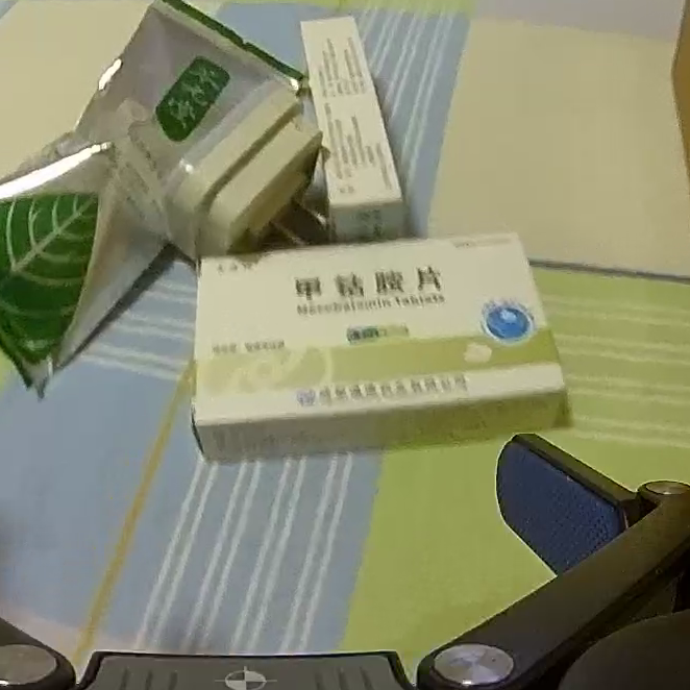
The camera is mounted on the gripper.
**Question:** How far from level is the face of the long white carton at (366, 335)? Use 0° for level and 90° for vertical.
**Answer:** 1°

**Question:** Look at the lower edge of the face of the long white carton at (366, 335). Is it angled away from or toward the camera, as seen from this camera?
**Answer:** Toward the camera

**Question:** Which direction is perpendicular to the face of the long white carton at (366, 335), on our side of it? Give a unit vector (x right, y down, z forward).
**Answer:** (-0.02, -0.57, -0.82)

